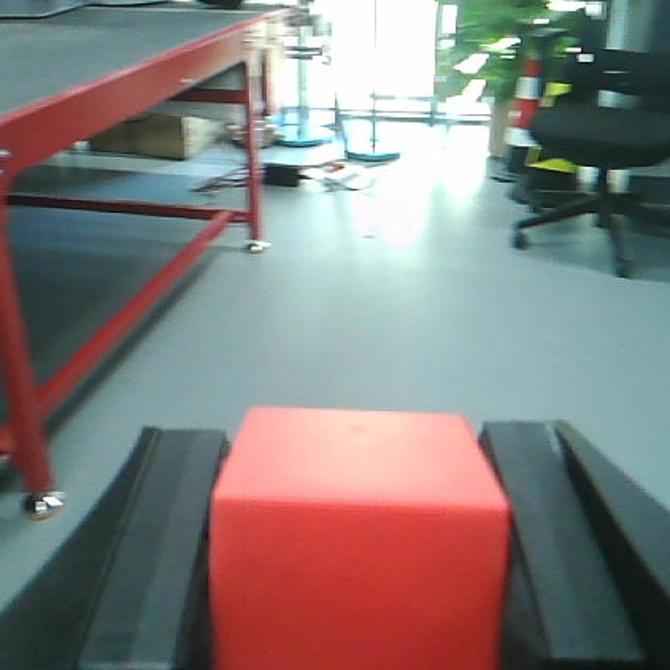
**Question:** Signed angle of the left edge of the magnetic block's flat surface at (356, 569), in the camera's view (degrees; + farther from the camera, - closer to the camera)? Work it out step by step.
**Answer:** Normal (right, down, forward): (-0.01, 0.26, -0.97)
Result: -1

